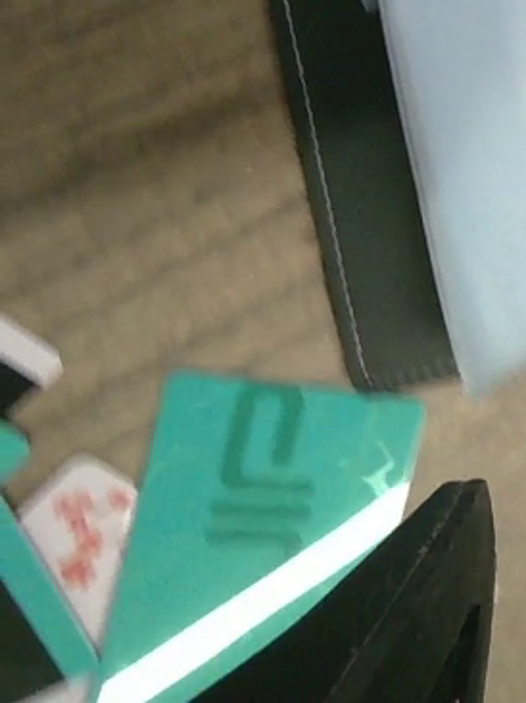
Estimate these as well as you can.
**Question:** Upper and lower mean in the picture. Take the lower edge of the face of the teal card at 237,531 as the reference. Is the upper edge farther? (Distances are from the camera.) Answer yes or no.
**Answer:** no

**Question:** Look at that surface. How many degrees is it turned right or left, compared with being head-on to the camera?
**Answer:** 3° right

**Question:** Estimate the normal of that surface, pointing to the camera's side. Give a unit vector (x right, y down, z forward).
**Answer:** (0.05, 0.29, -0.96)

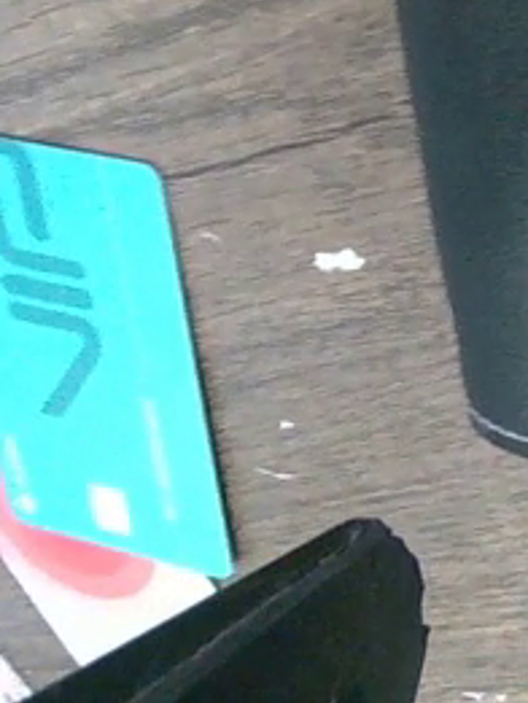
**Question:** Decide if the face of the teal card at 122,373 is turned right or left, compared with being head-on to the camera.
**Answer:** left

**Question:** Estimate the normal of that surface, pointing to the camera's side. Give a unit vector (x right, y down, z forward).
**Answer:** (-0.65, 0.44, -0.62)

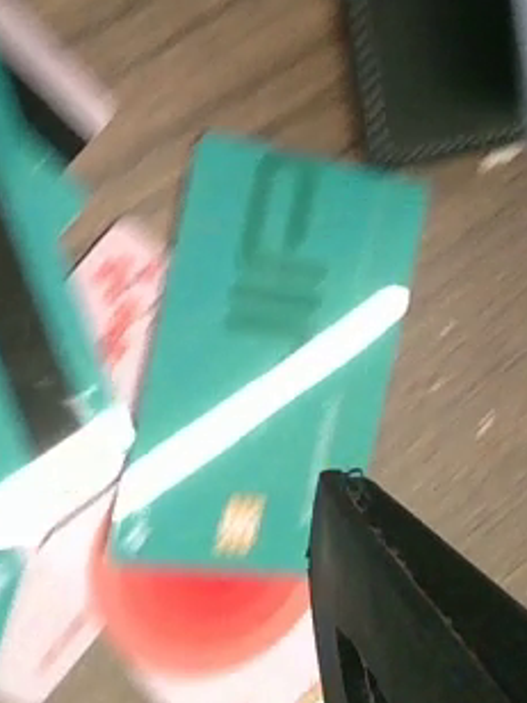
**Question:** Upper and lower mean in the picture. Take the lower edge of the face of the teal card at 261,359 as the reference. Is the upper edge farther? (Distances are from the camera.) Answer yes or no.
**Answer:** no

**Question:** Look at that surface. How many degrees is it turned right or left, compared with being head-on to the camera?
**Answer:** 27° right

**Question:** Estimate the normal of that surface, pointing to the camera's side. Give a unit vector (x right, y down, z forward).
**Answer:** (0.44, 0.25, -0.86)

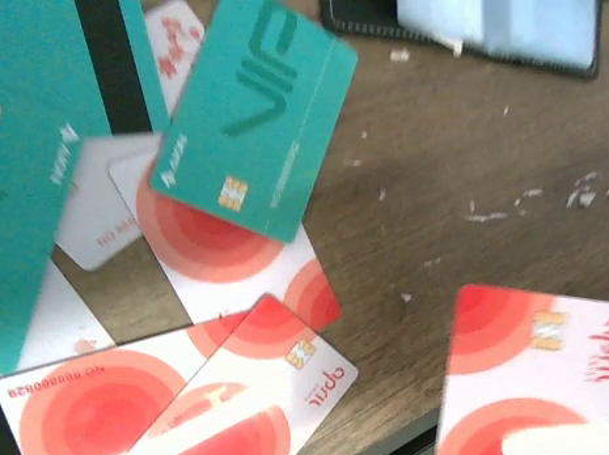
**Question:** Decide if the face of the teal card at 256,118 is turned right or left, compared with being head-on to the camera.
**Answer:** right

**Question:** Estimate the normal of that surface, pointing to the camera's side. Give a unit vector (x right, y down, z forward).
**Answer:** (0.32, -0.07, -0.94)

